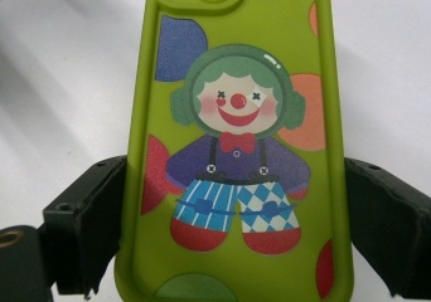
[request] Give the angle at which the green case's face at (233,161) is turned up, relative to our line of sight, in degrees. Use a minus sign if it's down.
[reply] 9
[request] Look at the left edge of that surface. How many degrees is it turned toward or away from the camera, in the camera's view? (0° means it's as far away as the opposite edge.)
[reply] toward the camera by 5°
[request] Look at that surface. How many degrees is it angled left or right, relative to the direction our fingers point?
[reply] left by 2°
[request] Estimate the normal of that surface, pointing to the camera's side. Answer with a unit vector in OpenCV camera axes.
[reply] [0.01, -0.20, -0.98]
